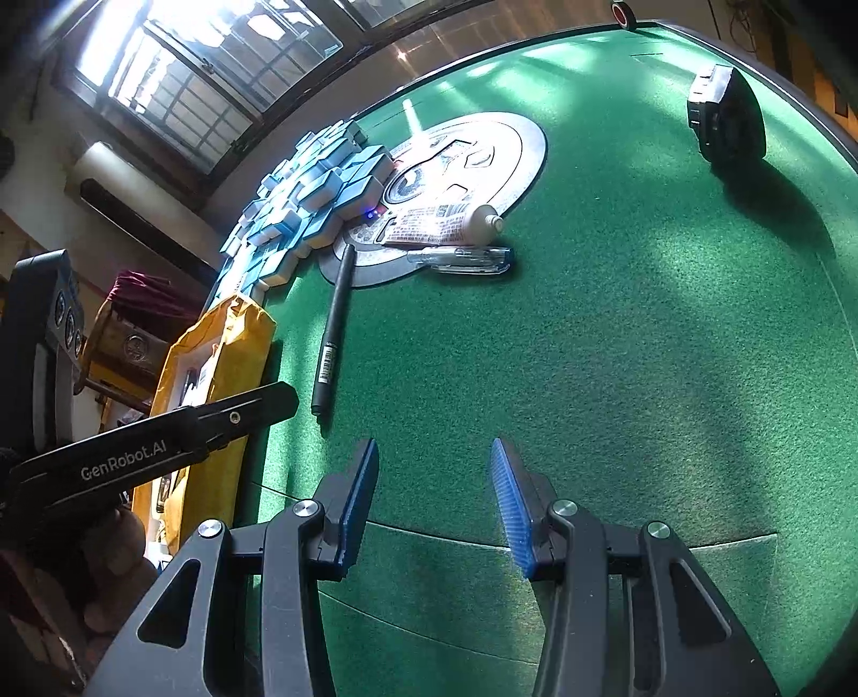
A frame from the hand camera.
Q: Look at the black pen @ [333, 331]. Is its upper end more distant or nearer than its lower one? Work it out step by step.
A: Ends: upper [353, 244]; lower [318, 419]
Axis, lower to upper (right, down, forward): (0.01, -0.85, 0.53)
Result: More distant
